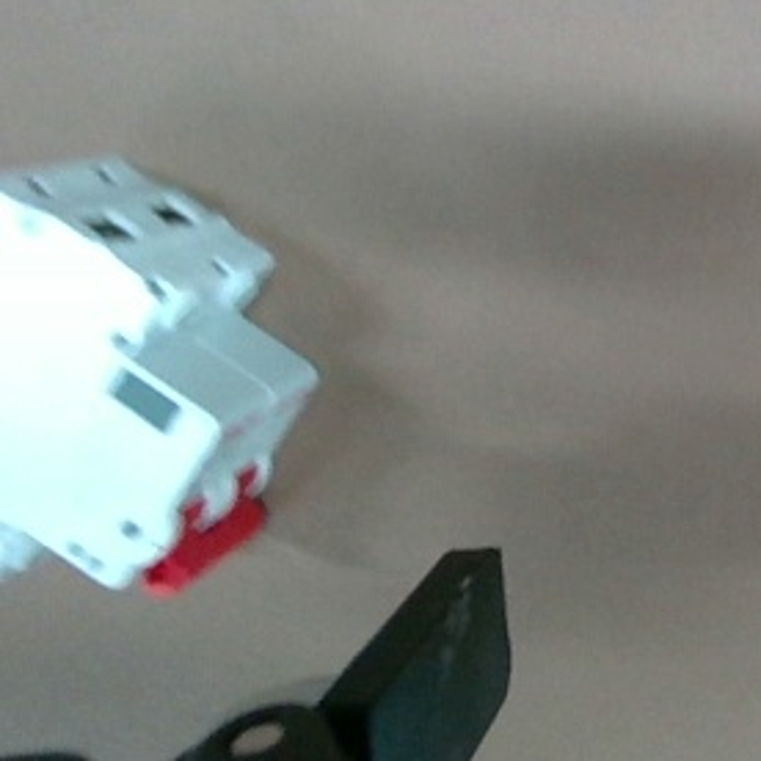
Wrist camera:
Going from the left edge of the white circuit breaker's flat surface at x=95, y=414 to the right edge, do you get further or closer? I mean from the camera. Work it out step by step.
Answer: Normal (right, down, forward): [-0.36, 0.29, -0.88]
Result: closer
